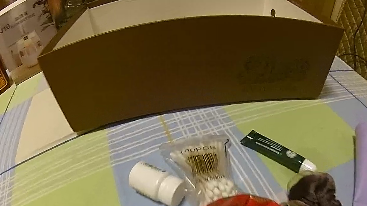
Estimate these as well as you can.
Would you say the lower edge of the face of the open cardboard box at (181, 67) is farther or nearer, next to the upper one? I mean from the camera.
farther

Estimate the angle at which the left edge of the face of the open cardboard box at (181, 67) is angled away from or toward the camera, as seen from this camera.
8° toward the camera

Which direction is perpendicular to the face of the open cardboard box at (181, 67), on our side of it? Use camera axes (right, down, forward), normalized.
(0.13, 0.62, -0.77)

